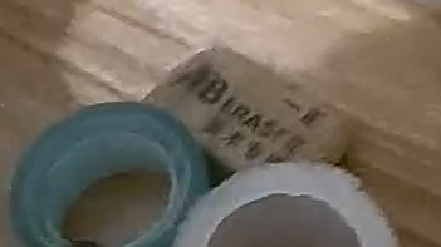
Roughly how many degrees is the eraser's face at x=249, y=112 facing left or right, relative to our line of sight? 8° left
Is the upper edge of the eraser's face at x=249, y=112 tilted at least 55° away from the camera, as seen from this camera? Nope
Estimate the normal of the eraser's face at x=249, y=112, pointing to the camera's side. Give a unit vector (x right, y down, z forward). (-0.14, -0.57, -0.81)
